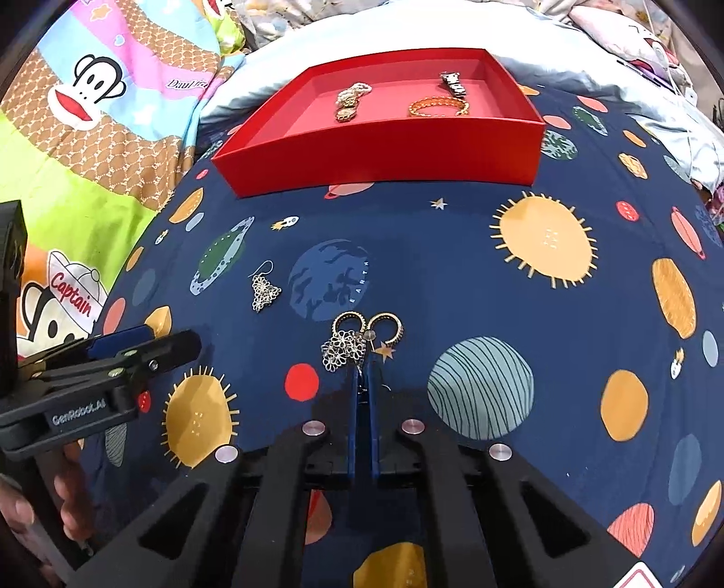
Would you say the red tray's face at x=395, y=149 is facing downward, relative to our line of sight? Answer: Yes.
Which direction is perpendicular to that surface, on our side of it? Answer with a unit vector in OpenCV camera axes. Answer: (-0.19, 0.89, -0.42)
